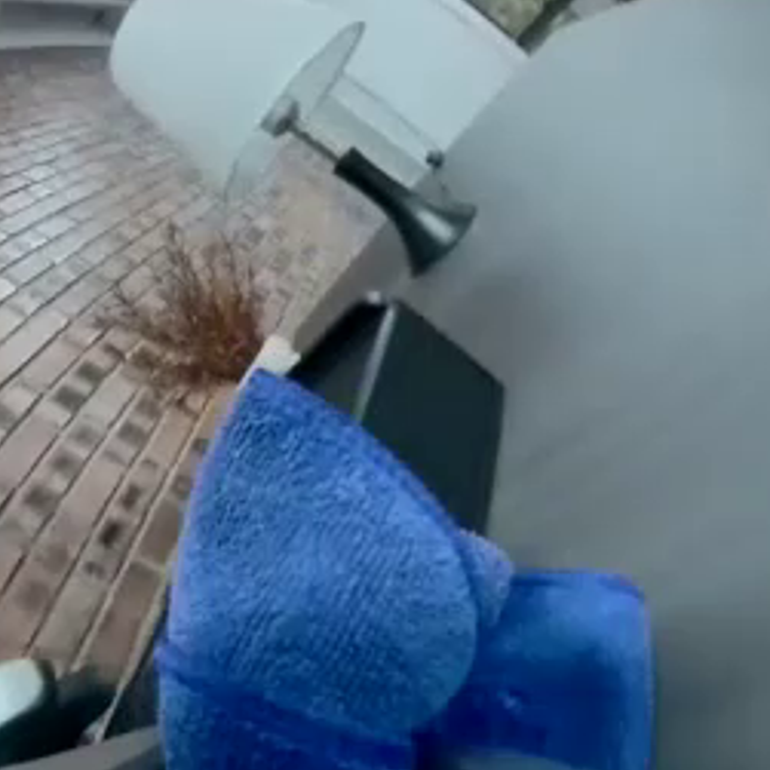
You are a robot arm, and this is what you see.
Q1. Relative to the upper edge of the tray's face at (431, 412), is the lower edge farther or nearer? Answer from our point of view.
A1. nearer

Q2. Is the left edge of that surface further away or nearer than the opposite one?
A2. nearer

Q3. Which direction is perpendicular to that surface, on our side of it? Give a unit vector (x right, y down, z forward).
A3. (0.59, -0.41, -0.69)

